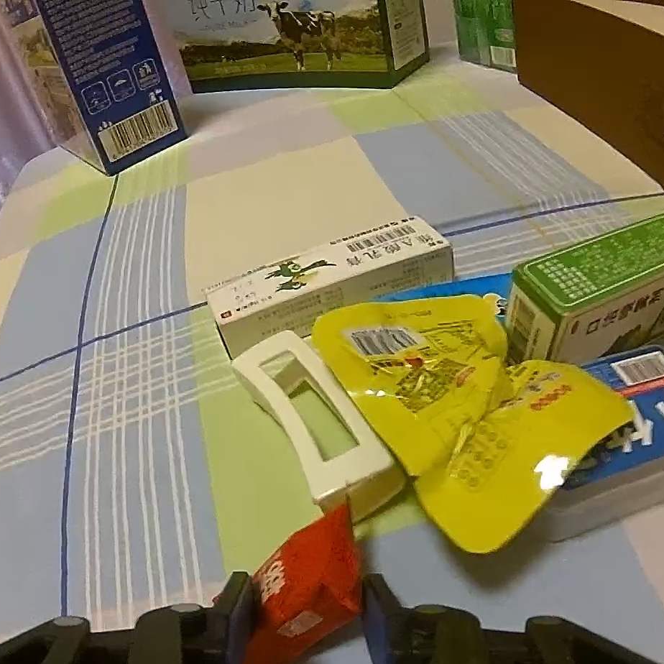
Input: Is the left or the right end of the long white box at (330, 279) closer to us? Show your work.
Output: Ends: right (448, 239); left (214, 324)
Axis, left to right (right, down, forward): x=0.91, y=-0.36, z=0.19
Result: the left end
